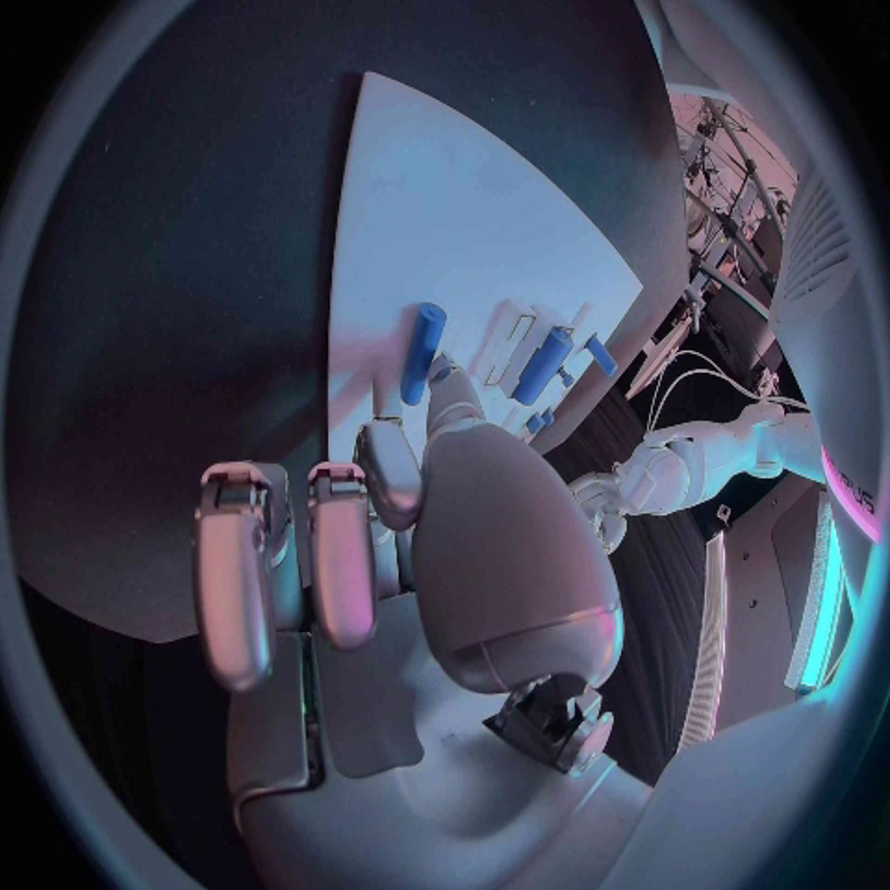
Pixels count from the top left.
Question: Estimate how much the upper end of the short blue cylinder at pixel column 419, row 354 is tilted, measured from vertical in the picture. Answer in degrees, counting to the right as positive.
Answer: 15

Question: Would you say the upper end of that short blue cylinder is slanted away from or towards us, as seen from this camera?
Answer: Towards

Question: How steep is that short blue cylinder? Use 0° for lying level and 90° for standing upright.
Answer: 2°

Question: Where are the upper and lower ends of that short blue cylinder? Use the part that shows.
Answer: column 433, row 304 and column 406, row 403

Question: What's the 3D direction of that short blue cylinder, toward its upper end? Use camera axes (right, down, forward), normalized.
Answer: x=0.33, y=-0.57, z=-0.75

